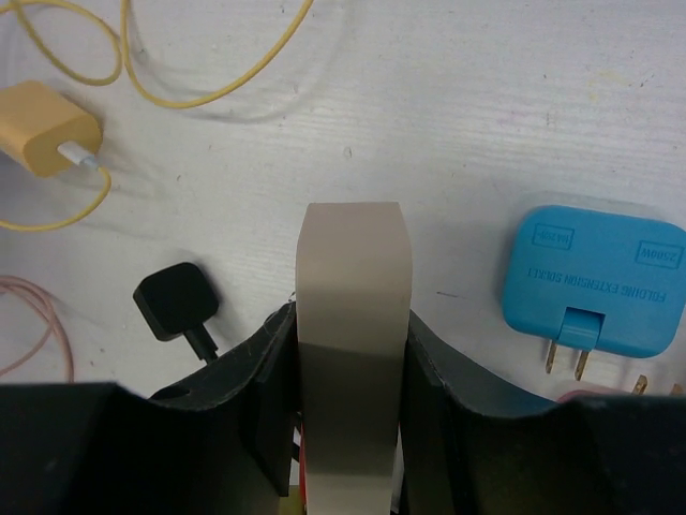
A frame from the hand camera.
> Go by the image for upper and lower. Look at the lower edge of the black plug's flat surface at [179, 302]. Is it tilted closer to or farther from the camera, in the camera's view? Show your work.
Normal (right, down, forward): (0.47, -0.28, -0.84)
Result: closer to the camera
